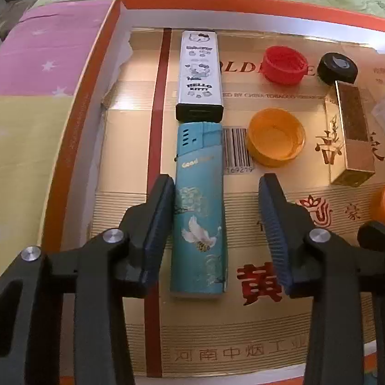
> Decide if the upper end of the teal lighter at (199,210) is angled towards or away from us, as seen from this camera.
away
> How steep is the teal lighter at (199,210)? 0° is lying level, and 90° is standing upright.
4°
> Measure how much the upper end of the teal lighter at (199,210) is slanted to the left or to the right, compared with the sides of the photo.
left by 1°
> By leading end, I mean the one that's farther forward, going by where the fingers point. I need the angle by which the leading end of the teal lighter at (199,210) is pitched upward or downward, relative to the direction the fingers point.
up by 39°
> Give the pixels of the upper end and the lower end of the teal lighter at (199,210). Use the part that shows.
(199,122) and (201,296)
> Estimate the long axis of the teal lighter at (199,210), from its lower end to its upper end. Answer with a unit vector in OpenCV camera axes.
(0.00, -0.95, 0.32)
